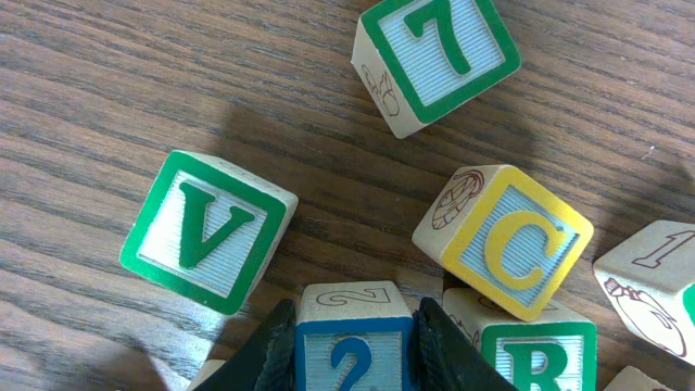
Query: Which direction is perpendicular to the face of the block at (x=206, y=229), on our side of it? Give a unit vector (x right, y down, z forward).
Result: x=0.04, y=0.03, z=-1.00
